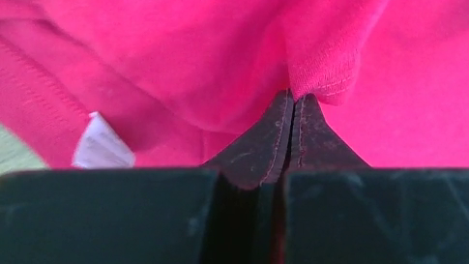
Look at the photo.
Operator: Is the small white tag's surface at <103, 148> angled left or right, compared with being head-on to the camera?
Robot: Right.
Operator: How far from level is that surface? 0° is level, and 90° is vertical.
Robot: 56 degrees.
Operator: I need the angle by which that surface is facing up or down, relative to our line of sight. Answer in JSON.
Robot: {"direction": "up", "degrees": 12}
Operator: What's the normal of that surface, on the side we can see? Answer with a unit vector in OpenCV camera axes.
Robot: x=0.85, y=-0.20, z=-0.49
